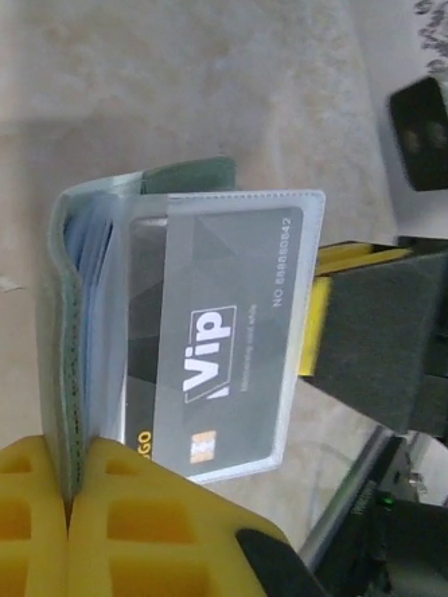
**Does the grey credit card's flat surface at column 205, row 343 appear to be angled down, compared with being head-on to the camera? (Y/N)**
Y

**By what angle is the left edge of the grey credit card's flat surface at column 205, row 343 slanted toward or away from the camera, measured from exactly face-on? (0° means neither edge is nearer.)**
33° toward the camera

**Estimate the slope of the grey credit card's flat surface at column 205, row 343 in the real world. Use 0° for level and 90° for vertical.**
35°

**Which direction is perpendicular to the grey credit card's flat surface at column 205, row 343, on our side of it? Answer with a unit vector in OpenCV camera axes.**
[0.53, 0.31, -0.79]

